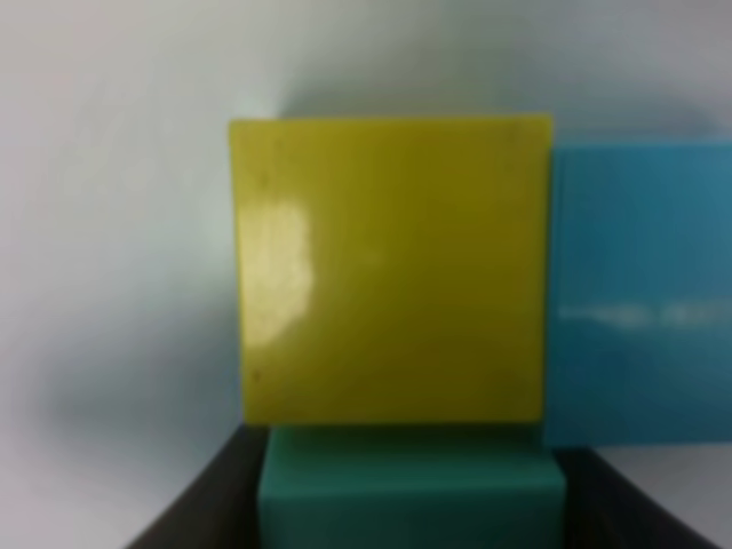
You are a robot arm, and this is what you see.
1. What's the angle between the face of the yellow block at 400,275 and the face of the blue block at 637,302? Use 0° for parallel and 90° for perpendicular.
1 deg.
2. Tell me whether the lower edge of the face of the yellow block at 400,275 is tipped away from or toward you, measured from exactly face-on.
Away.
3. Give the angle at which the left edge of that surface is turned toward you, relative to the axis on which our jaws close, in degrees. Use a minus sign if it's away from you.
-2
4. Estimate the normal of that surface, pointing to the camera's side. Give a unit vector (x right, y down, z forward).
x=-0.01, y=0.17, z=-0.99
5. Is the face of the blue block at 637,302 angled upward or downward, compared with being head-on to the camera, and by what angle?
13 deg down.
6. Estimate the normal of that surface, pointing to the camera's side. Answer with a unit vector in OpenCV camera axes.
x=-0.02, y=0.17, z=-0.98
